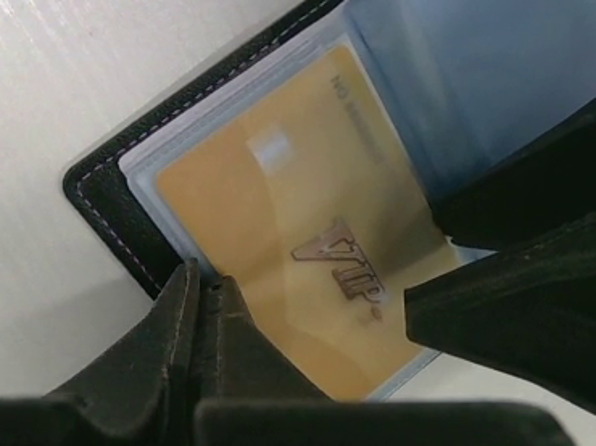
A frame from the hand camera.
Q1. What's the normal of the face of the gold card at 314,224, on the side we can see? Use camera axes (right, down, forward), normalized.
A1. (0.37, 0.24, -0.90)

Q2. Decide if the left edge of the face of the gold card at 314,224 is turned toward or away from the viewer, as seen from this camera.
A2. toward

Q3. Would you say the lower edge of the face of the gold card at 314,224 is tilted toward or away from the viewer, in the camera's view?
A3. away

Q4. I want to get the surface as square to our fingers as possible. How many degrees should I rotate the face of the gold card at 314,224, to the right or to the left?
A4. turn it left by 20 degrees

